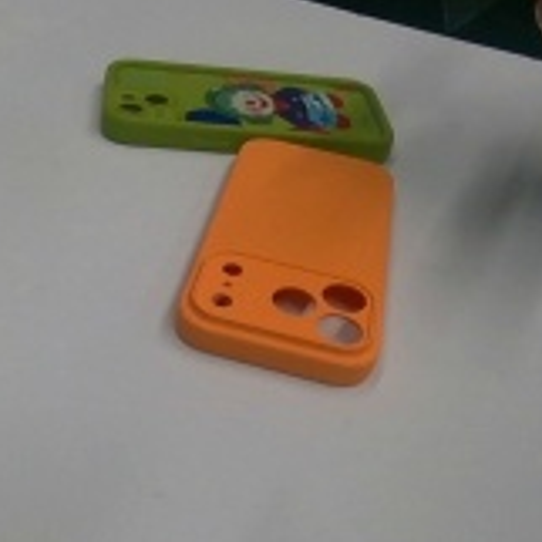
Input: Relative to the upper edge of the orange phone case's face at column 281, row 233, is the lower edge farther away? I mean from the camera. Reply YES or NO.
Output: NO
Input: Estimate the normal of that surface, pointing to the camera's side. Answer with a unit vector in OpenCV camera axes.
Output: x=0.23, y=-0.79, z=-0.57
